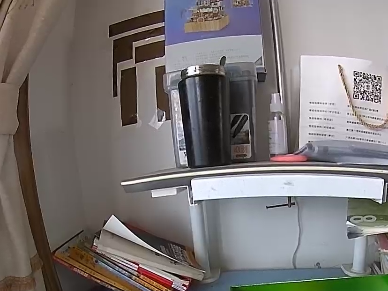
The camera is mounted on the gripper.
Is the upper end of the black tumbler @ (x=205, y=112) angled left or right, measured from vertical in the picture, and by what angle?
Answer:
Left by 6 degrees
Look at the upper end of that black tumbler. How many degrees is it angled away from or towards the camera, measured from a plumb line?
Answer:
Towards by 2 degrees
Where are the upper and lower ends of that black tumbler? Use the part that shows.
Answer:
(x=200, y=58) and (x=211, y=167)
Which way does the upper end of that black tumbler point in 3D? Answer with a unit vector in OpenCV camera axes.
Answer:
x=-0.13, y=-0.99, z=0.01
